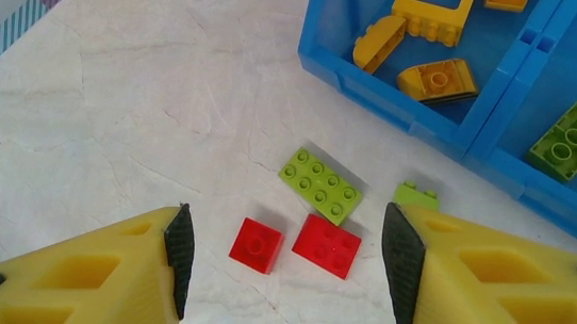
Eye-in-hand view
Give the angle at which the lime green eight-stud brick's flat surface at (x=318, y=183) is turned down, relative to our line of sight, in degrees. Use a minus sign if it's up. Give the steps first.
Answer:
Normal (right, down, forward): (-0.19, -0.24, -0.95)
Result: -11
